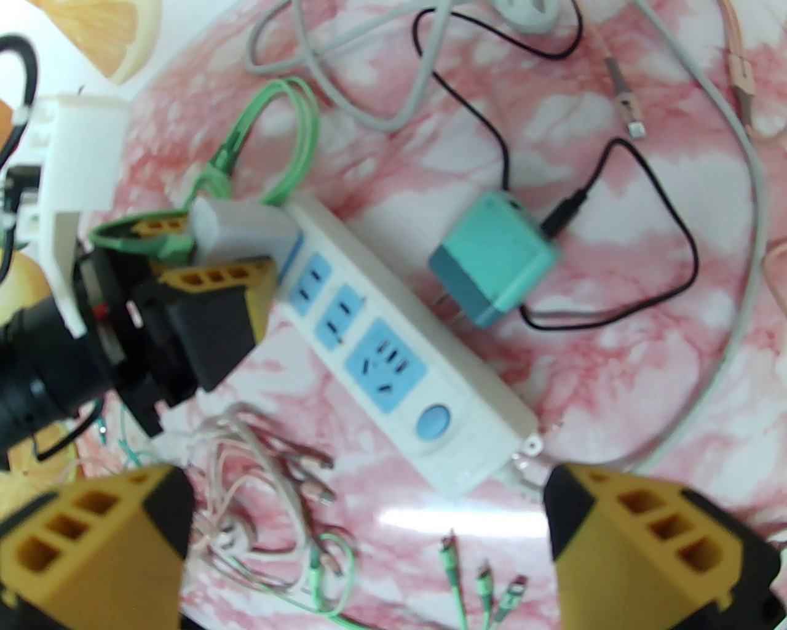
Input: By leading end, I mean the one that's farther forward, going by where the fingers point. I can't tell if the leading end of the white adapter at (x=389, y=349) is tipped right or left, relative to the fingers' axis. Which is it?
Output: left
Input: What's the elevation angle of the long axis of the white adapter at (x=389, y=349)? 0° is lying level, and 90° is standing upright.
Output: 0 degrees
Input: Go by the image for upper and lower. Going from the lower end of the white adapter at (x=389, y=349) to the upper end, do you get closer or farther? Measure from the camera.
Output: farther
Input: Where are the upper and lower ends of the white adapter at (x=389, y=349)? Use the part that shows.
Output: (x=272, y=212) and (x=507, y=482)
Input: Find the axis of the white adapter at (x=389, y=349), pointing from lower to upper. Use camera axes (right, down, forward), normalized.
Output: [-0.64, -0.71, 0.31]
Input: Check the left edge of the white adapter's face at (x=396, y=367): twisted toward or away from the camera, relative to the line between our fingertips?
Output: away
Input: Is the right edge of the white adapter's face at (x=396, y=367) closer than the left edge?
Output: yes
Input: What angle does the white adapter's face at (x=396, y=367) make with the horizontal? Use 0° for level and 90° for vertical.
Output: 2 degrees
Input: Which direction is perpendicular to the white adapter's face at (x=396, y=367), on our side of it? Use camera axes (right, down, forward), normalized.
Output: [-0.50, 0.06, -0.86]
